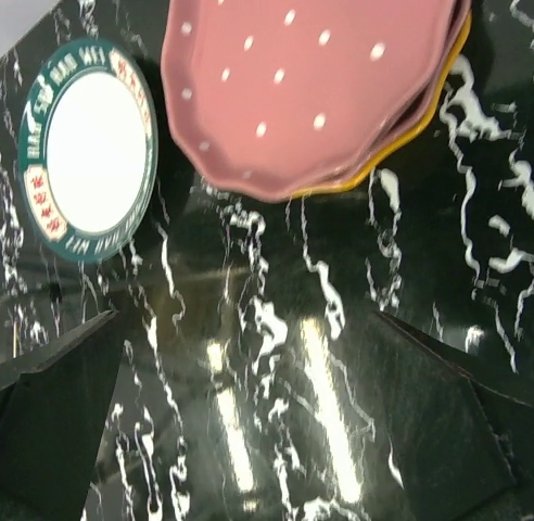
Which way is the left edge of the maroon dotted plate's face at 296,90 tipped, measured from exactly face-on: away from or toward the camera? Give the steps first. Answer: Normal (right, down, forward): x=-0.61, y=0.02, z=-0.79
Result: away from the camera
